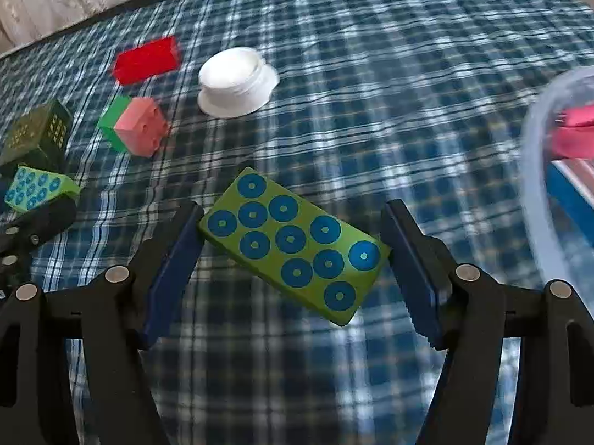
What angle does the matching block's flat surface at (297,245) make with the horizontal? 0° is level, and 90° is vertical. 10°
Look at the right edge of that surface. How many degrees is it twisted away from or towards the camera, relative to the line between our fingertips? 1° towards the camera
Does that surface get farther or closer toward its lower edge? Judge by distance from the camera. closer
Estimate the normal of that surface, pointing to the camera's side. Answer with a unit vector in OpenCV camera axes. [-0.02, -0.36, -0.93]
